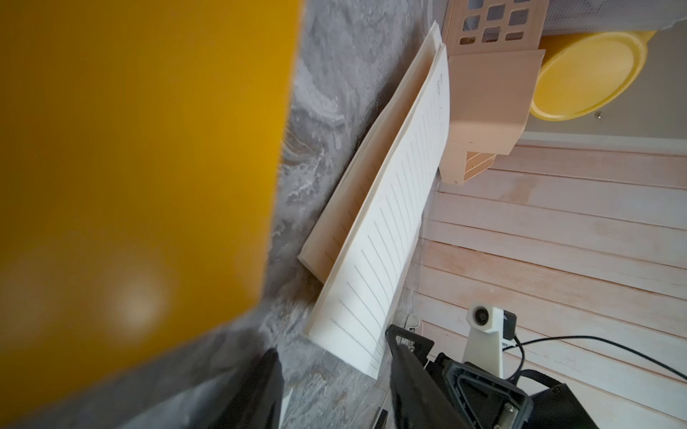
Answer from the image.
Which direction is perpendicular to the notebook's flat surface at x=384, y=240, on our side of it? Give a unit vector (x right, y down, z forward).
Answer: [0.84, 0.19, -0.50]
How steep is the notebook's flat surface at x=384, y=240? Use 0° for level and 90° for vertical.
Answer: 4 degrees
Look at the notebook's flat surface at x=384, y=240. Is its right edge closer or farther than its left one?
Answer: farther
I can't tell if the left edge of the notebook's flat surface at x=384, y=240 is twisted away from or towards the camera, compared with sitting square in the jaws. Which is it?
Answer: towards
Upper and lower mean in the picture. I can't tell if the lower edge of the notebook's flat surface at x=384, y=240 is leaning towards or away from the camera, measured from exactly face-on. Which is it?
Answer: away
